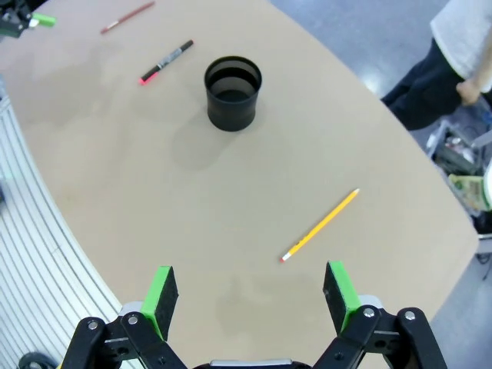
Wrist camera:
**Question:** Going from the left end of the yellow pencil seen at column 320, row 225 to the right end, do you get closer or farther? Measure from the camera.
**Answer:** farther

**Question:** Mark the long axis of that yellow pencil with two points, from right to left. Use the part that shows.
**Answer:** column 358, row 188 and column 280, row 261

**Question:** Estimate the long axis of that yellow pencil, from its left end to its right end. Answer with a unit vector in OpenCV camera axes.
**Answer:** (0.76, -0.62, 0.18)

